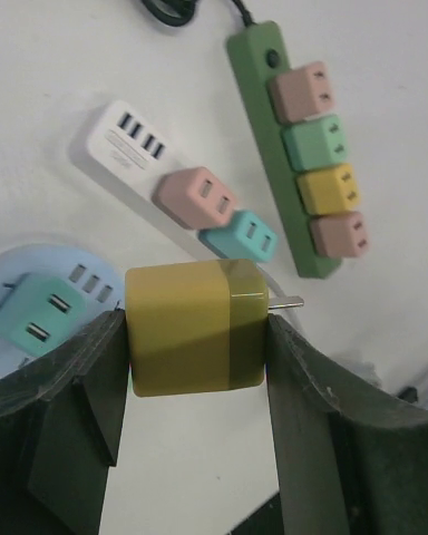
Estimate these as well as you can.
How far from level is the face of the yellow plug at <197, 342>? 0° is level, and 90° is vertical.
36°
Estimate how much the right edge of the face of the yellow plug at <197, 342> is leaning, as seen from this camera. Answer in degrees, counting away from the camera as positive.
7
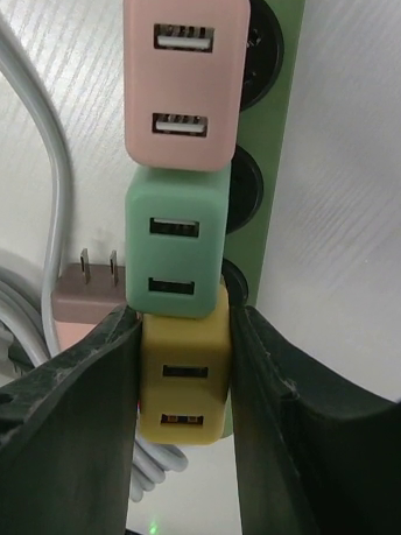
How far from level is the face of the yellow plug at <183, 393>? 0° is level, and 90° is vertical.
7°
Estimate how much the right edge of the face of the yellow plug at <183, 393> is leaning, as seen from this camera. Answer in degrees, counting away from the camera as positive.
-2
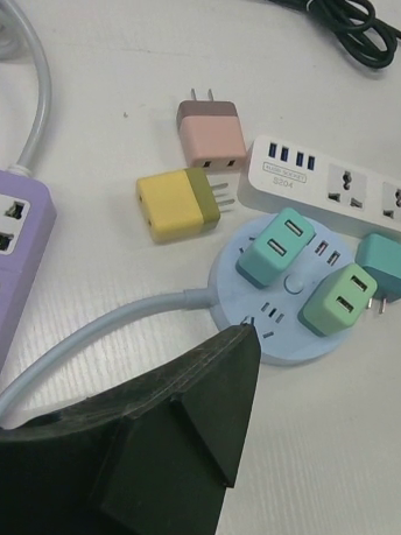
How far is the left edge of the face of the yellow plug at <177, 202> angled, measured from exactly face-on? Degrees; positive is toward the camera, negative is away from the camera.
5
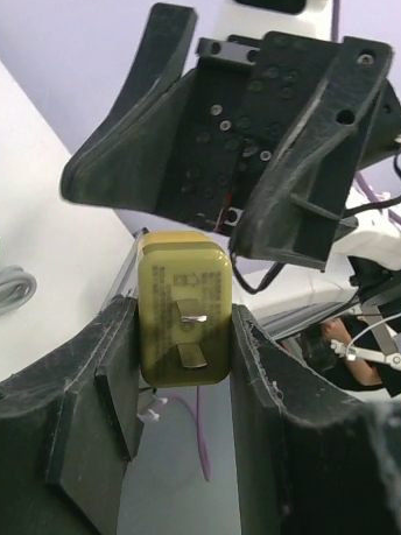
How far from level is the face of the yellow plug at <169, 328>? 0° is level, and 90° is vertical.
71°
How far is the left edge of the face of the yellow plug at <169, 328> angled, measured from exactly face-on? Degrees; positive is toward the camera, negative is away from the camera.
0
